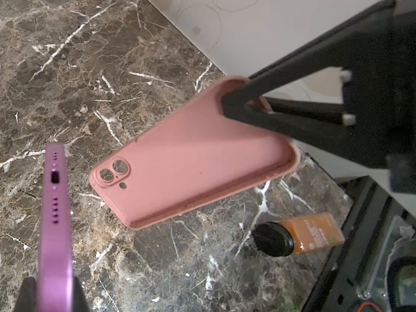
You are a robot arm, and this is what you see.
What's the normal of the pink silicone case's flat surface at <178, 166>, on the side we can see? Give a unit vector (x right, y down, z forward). x=0.00, y=0.48, z=-0.88
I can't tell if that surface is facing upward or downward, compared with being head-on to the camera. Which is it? Down.
